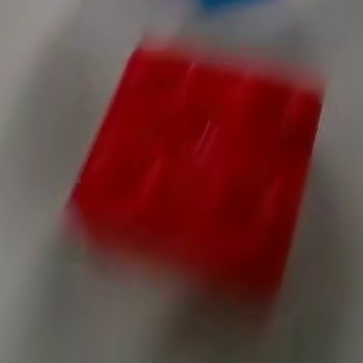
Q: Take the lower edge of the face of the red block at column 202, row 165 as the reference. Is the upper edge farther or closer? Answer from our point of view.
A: farther
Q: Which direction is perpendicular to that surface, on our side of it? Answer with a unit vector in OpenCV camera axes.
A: (-0.04, -0.36, -0.93)
